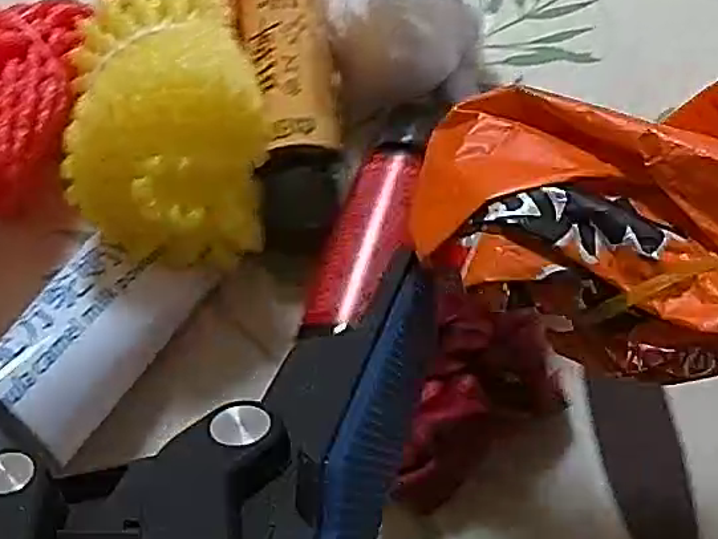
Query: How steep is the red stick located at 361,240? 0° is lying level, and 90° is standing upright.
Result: 1 degree.
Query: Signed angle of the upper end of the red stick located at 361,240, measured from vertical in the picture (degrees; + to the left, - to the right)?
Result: -23
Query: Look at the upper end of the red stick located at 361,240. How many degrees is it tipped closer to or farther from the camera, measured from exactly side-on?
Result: Farther by 32 degrees.
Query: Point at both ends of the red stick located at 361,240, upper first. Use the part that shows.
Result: 403,144 and 321,337
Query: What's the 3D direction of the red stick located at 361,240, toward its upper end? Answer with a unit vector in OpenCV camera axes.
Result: x=0.34, y=-0.80, z=0.49
